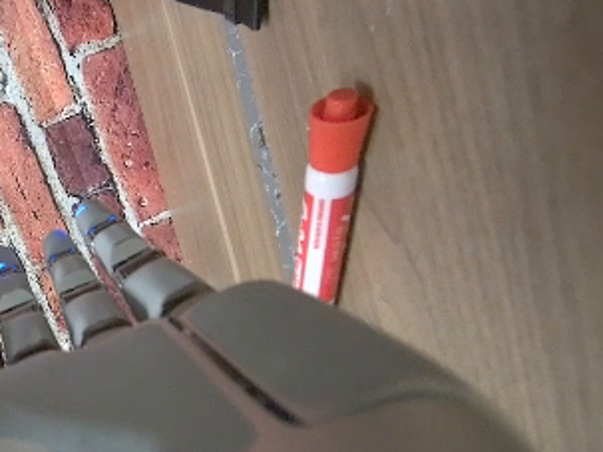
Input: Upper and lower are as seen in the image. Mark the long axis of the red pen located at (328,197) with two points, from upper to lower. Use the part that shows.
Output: (344,88) and (313,299)
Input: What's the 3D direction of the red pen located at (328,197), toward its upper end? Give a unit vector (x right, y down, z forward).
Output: (0.06, -0.73, -0.68)
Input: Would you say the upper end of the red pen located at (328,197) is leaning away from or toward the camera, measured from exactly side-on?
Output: Toward.
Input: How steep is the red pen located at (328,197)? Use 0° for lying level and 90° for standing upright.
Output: 1°.
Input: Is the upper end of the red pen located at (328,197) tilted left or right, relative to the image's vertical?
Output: Right.
